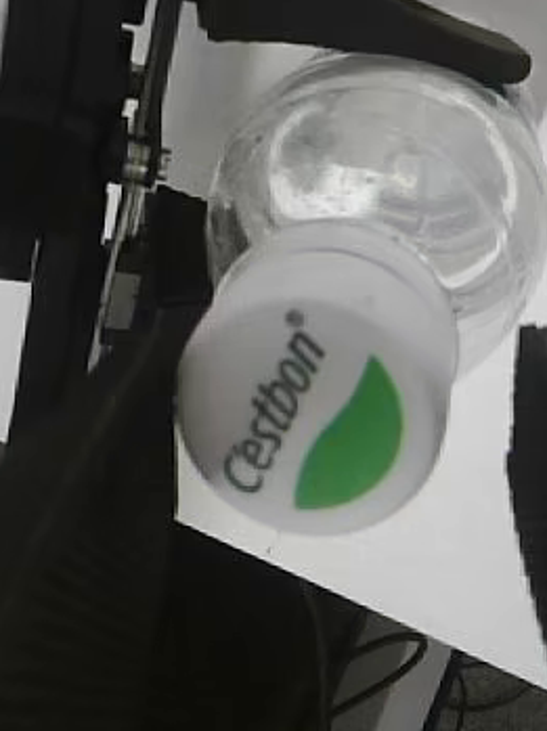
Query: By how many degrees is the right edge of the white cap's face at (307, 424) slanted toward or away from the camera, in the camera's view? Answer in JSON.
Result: {"direction": "toward", "degrees": 8}
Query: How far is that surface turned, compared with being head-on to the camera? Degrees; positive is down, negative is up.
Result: 25
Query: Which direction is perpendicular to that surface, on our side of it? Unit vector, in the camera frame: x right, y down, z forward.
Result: [-0.16, 0.36, -0.92]
